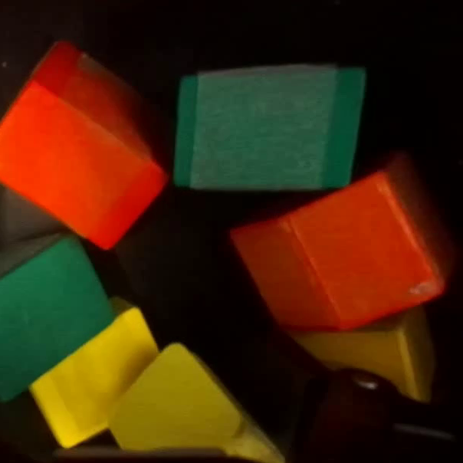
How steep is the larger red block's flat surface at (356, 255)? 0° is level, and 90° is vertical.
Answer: 9 degrees
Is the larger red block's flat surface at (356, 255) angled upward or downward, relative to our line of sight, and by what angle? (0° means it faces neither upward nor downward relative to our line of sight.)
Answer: Down by 15 degrees
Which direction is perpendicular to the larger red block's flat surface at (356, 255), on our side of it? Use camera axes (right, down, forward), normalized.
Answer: (-0.04, 0.21, -0.98)
